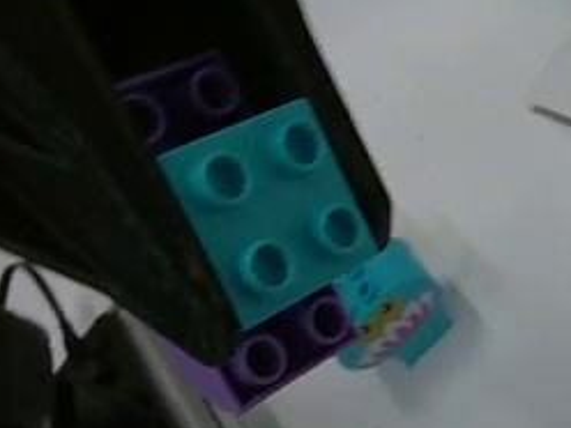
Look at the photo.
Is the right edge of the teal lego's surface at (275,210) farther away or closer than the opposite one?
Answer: Farther away
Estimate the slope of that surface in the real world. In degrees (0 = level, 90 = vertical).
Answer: 68°
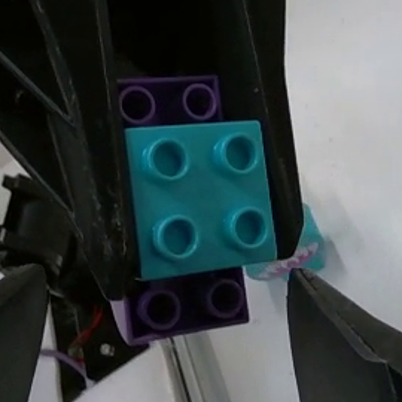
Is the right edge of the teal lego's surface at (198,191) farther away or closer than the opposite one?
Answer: Farther away
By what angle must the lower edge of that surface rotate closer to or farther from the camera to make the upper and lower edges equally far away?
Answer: Turn it 7° farther from the camera
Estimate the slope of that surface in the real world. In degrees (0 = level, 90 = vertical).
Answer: 59°
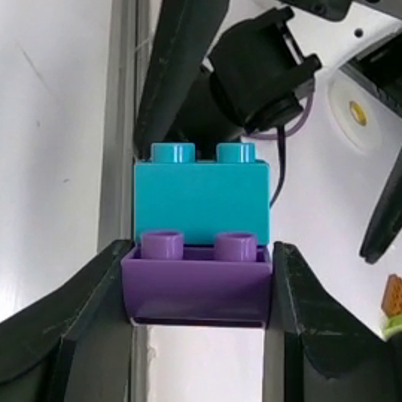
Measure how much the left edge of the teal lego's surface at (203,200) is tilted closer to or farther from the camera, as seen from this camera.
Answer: 3° farther from the camera
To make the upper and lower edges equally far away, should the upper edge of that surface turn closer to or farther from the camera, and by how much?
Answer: Turn it 3° farther from the camera
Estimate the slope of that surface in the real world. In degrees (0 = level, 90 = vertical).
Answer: 57°
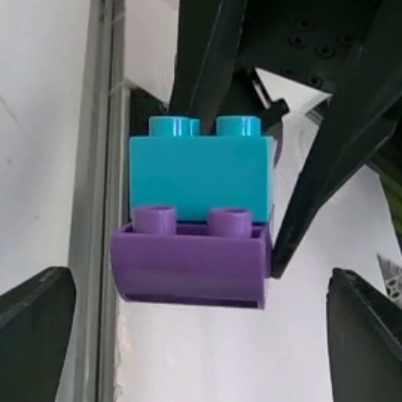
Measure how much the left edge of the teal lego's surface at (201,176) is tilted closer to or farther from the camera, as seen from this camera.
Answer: 7° farther from the camera
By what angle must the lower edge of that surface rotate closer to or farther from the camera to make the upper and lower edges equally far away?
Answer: Turn it 6° closer to the camera
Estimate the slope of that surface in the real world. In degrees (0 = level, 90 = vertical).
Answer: 68°
